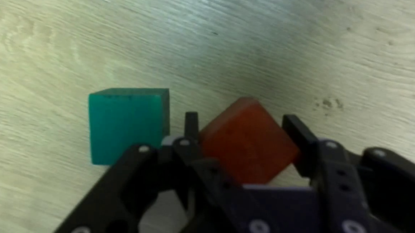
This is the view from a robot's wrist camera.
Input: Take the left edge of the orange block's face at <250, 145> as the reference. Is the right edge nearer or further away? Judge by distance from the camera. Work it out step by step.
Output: Normal (right, down, forward): x=0.07, y=-0.19, z=-0.98
Result: Further away.
